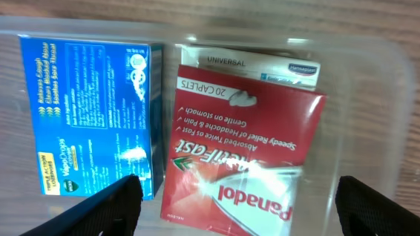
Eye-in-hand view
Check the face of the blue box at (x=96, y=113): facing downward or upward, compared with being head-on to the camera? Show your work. Normal (right, down, forward): [-0.12, 0.31, -0.94]
Result: Downward.
